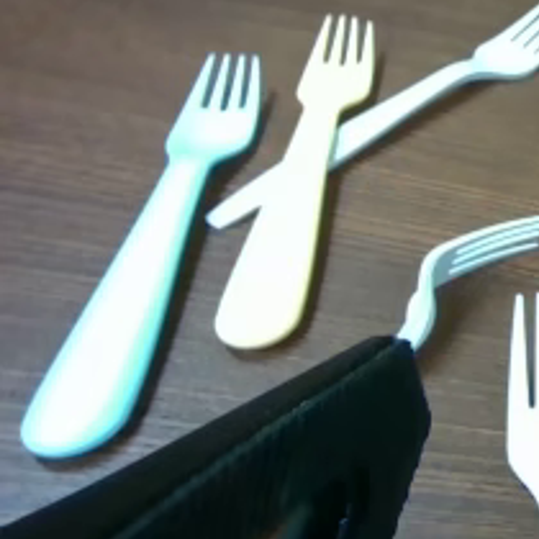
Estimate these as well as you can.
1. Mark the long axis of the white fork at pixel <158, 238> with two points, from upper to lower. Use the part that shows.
<245, 54> and <53, 456>
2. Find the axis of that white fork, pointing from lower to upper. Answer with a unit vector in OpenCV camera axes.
(0.16, -0.74, 0.65)
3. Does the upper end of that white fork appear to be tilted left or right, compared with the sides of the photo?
Right.
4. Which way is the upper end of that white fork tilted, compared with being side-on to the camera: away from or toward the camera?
Away.
